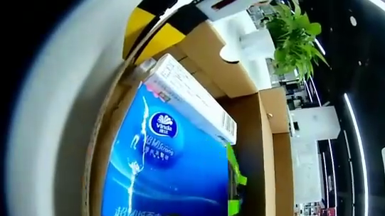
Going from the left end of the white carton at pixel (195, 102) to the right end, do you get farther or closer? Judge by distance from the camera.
farther
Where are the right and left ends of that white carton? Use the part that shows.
(237, 141) and (152, 67)
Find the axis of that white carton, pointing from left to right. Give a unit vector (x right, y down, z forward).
[0.66, 0.57, 0.49]
